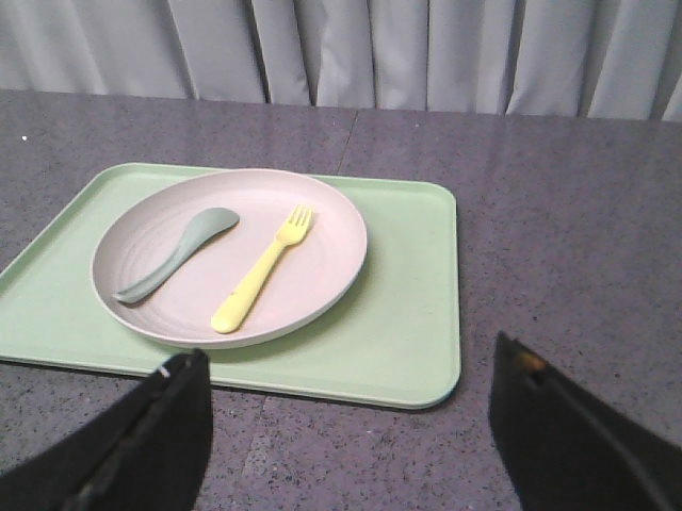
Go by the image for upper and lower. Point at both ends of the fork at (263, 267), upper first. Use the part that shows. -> (308, 206) and (216, 331)
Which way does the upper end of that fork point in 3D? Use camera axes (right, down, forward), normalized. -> x=0.34, y=-0.60, z=0.73
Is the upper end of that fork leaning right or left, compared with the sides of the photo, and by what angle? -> 36° right
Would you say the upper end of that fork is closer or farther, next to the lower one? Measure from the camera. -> farther
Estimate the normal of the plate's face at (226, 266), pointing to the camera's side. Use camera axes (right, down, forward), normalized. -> x=-0.01, y=-0.74, z=-0.68
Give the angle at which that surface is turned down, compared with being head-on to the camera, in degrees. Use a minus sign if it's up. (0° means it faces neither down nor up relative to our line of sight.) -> -47
